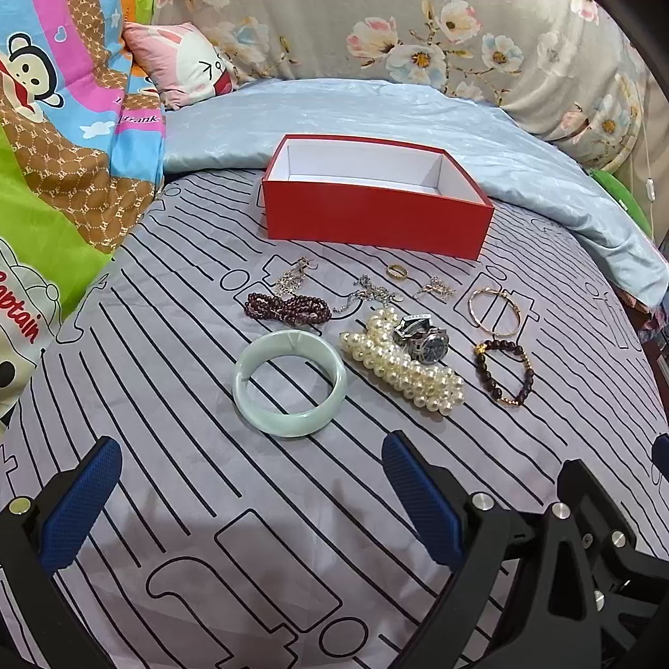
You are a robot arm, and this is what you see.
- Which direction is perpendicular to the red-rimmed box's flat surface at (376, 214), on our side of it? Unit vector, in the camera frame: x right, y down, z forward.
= [-0.04, 0.76, -0.64]
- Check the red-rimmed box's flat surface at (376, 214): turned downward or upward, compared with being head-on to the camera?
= Down
